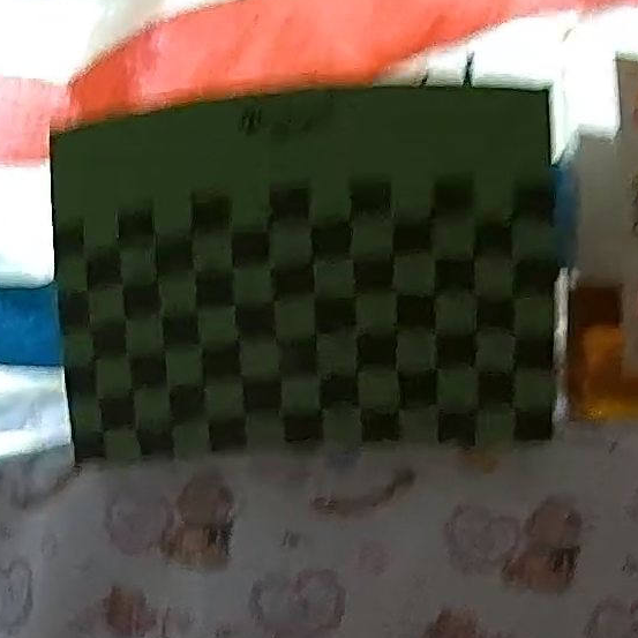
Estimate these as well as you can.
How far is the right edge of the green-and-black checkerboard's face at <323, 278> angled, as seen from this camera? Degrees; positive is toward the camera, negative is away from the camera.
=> 5
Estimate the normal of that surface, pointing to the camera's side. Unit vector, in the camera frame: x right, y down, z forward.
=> (-0.09, 0.03, -1.00)
